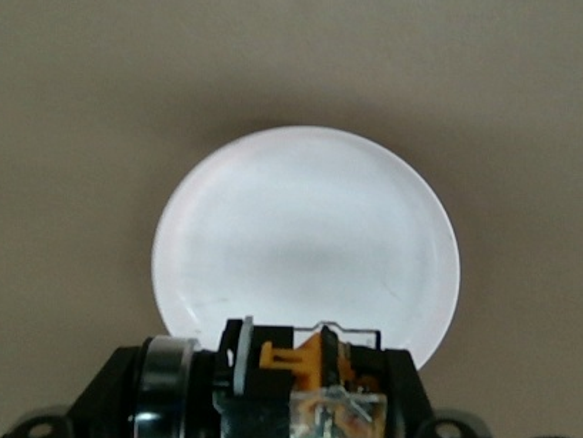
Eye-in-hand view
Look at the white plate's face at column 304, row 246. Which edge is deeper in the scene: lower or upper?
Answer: the lower edge
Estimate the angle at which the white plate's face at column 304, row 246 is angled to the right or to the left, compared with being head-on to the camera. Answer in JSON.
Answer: {"direction": "left", "degrees": 2}
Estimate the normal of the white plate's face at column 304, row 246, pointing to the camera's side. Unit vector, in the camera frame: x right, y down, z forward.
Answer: x=-0.06, y=0.31, z=-0.95
